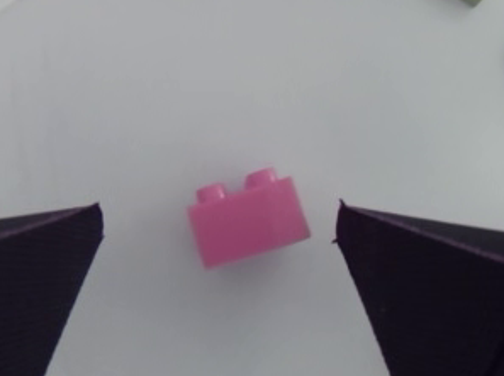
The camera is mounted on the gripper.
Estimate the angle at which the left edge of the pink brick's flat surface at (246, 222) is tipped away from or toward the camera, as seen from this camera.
4° toward the camera
